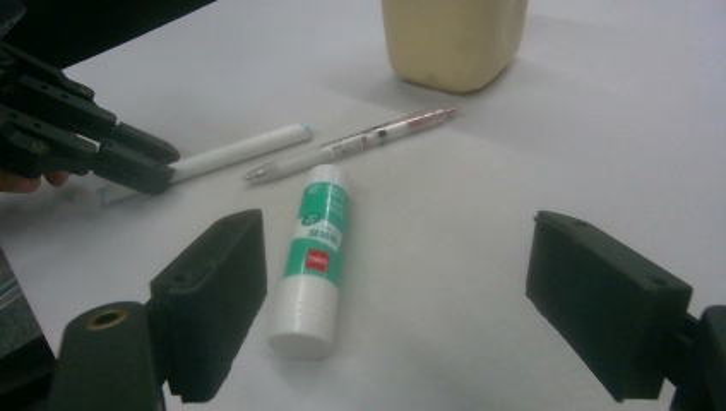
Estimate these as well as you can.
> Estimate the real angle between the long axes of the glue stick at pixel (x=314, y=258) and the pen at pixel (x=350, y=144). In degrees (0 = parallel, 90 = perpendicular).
68°
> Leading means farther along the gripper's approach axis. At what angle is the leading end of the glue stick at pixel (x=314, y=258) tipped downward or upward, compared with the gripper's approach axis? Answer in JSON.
{"direction": "up", "degrees": 31}
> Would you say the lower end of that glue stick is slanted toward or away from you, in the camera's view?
toward
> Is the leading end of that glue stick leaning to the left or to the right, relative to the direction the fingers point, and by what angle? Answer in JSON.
{"direction": "right", "degrees": 3}
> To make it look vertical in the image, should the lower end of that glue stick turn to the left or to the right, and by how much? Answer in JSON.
{"turn": "right", "degrees": 9}
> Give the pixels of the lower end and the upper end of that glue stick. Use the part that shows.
(x=298, y=358) and (x=329, y=164)
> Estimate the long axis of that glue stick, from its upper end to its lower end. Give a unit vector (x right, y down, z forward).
(-0.05, 0.74, -0.67)
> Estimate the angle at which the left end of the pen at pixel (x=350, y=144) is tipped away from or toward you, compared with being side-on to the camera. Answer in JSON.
{"direction": "toward", "degrees": 9}
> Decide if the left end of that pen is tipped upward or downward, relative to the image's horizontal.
down
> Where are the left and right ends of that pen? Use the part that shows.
(x=246, y=180) and (x=456, y=109)
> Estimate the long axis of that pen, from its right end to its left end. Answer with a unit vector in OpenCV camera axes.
(-0.93, 0.34, -0.12)
